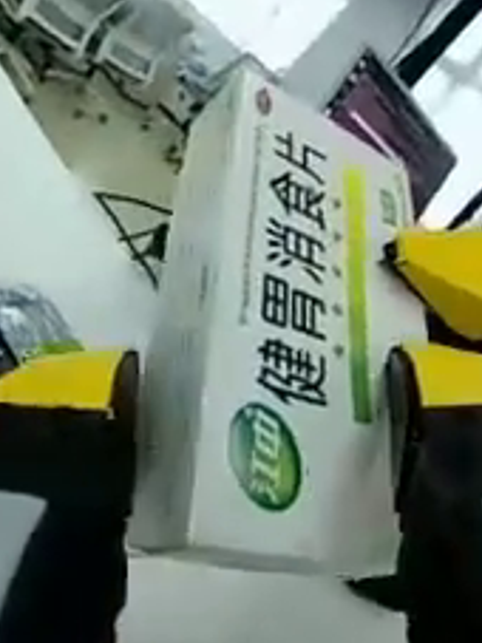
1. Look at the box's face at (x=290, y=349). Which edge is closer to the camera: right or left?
Left.
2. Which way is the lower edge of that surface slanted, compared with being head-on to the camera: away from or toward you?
Toward.
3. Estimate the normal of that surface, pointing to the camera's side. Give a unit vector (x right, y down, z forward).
x=0.60, y=-0.28, z=-0.75
